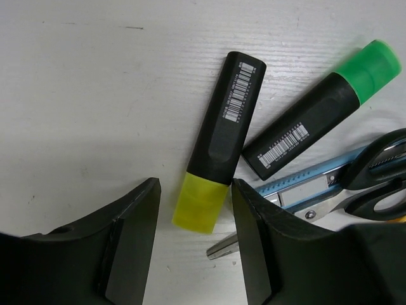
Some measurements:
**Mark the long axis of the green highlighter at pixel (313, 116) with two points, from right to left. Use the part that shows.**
(393, 50) and (251, 167)

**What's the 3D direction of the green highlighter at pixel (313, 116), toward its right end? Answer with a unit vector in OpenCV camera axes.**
x=0.77, y=-0.64, z=-0.05

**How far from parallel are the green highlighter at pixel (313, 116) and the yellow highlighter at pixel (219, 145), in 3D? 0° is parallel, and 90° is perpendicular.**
31 degrees

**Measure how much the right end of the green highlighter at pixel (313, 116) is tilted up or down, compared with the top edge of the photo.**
up by 39 degrees

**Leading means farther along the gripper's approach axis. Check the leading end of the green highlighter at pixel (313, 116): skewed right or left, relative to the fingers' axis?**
right

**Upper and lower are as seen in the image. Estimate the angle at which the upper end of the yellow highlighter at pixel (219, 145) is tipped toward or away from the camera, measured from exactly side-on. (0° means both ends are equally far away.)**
0 degrees

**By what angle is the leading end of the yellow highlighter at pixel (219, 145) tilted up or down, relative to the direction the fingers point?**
up by 43 degrees

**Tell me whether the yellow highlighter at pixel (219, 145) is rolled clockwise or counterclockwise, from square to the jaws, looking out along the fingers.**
clockwise

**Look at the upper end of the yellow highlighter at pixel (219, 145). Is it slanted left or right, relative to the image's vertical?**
right

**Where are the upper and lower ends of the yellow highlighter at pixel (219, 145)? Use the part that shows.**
(250, 56) and (188, 230)

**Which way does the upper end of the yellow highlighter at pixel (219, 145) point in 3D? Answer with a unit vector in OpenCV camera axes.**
x=0.33, y=-0.94, z=-0.06

